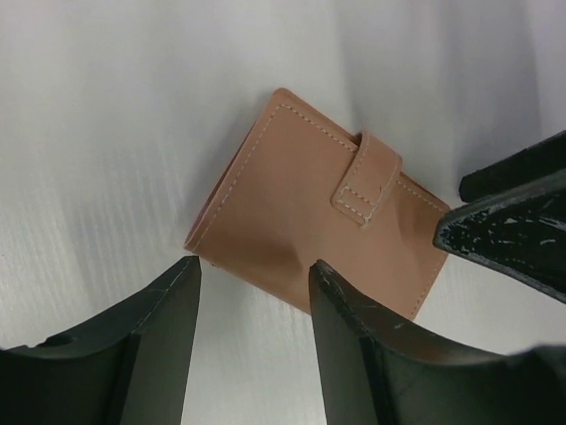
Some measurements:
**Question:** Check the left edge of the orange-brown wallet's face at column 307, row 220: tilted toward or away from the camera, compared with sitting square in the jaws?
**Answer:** Toward.

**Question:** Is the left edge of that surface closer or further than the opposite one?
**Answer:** Closer.

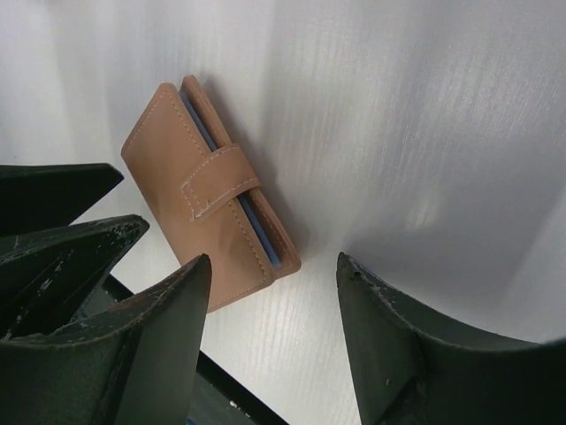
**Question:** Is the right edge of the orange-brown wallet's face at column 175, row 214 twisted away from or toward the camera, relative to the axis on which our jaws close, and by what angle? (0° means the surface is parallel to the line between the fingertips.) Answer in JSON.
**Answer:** {"direction": "toward", "degrees": 38}

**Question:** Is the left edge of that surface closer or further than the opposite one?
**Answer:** Further.

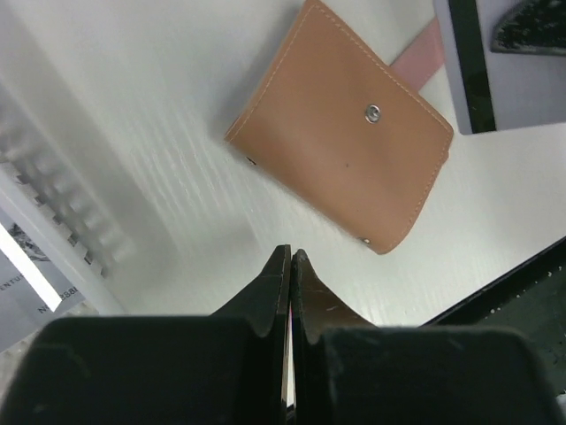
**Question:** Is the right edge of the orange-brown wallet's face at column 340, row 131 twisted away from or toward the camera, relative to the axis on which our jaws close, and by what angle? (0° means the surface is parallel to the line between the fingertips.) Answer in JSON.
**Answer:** {"direction": "away", "degrees": 22}

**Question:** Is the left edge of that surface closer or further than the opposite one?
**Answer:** Closer.

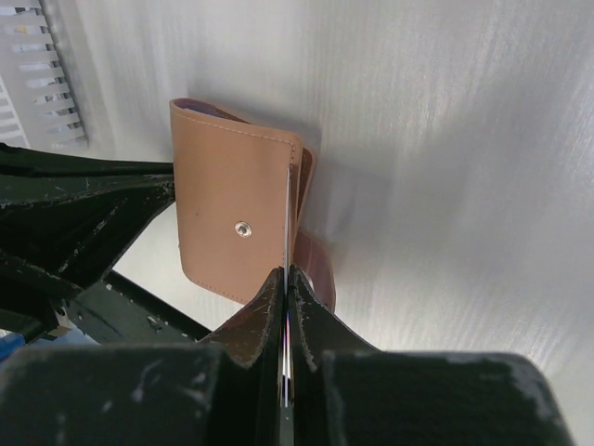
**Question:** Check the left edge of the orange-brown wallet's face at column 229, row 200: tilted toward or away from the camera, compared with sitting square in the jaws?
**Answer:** Away.

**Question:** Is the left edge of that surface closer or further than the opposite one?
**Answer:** Further.

